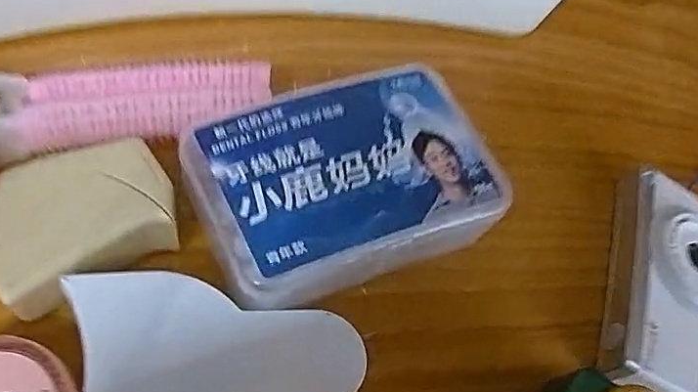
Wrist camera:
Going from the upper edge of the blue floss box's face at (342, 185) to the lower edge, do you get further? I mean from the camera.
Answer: no
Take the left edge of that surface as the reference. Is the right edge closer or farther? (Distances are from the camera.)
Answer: farther
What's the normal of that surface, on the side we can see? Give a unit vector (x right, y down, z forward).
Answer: (0.20, -0.44, -0.87)
